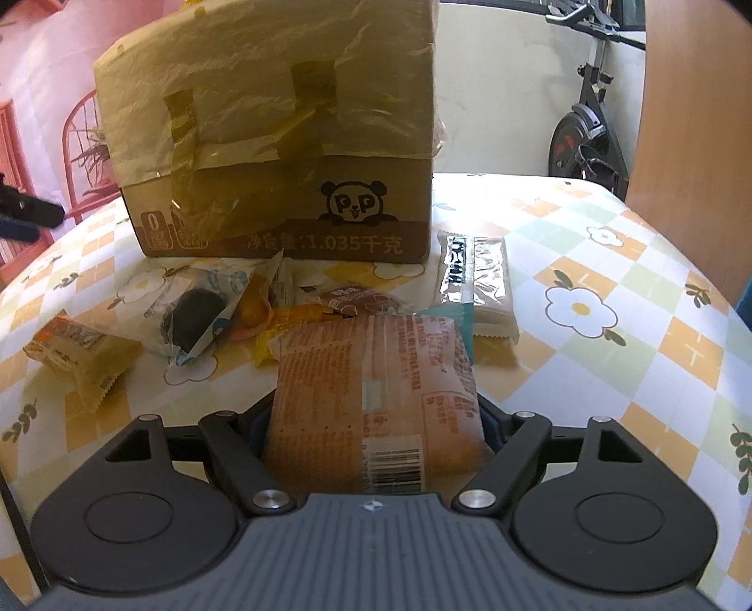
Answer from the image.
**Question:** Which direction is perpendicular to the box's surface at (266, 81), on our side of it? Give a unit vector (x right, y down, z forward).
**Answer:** [-0.18, 0.63, -0.76]

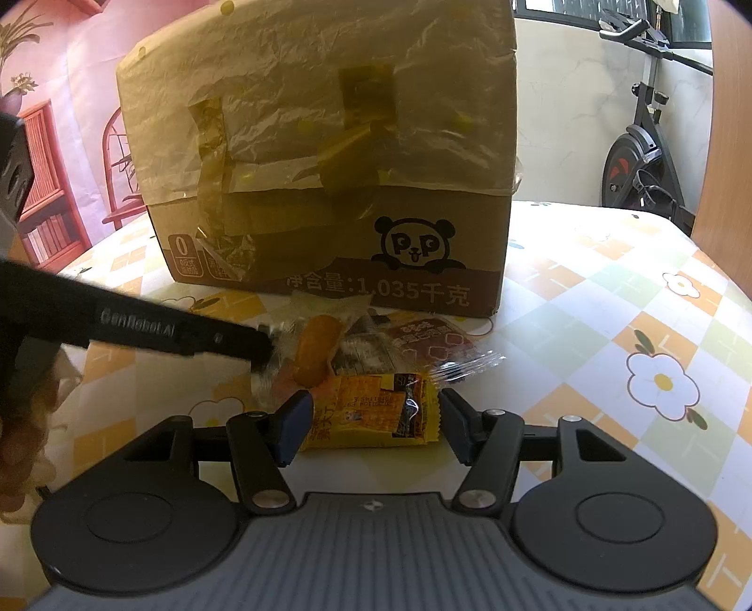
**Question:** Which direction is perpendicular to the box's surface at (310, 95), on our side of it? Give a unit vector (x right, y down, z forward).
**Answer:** [-0.30, 0.58, -0.75]

